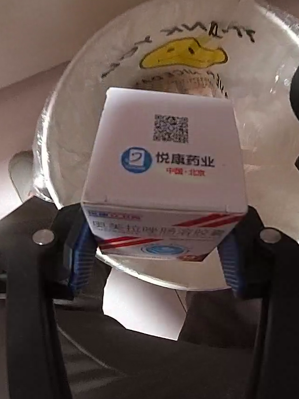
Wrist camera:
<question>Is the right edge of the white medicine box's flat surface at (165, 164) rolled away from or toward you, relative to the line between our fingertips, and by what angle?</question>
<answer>5 degrees away from me</answer>
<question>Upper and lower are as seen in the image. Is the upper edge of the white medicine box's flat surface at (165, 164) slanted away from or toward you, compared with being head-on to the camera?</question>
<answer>away from me</answer>
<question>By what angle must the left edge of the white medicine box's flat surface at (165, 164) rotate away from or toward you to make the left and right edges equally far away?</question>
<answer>turn it 8 degrees away from me</answer>
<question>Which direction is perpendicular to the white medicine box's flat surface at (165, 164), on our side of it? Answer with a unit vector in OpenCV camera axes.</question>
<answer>(0.07, -0.40, -0.91)</answer>
